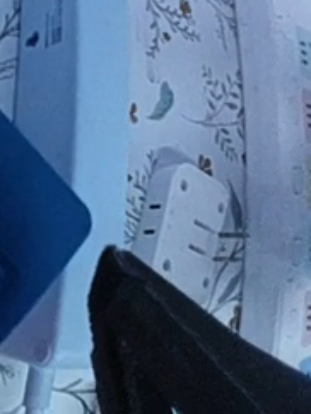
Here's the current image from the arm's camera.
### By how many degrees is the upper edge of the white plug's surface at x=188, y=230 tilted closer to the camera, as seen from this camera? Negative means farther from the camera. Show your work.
Normal (right, down, forward): (0.77, -0.03, -0.63)
Result: -1

